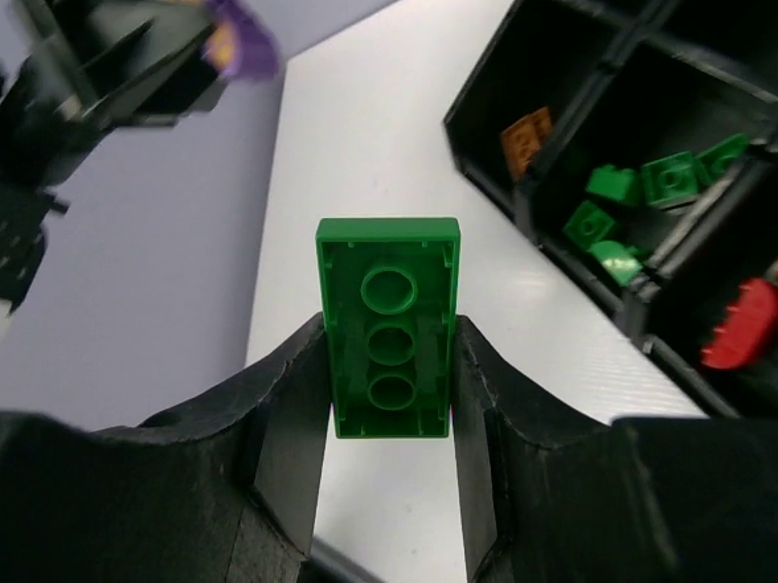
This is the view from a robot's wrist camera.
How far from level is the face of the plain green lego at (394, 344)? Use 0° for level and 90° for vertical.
57 degrees
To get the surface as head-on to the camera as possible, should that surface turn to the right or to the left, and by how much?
turn it 3 degrees right
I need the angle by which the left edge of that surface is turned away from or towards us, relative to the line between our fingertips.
0 degrees
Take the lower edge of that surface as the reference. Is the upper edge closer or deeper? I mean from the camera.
closer
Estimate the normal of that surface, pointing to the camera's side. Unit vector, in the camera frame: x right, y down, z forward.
[-0.05, 0.51, -0.86]
